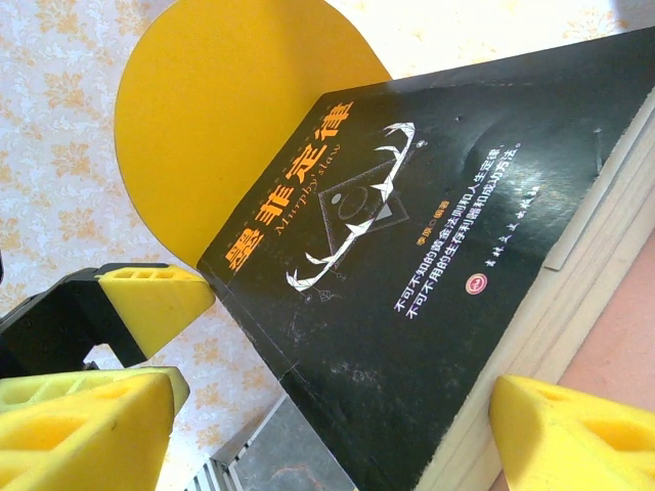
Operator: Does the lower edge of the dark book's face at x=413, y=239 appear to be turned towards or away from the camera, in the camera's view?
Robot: Towards the camera.
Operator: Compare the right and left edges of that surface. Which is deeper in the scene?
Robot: The left edge.
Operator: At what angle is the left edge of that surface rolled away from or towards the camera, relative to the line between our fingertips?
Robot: Away from the camera by 41°.
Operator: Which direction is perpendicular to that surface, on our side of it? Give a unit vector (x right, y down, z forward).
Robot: [-0.67, -0.53, -0.52]
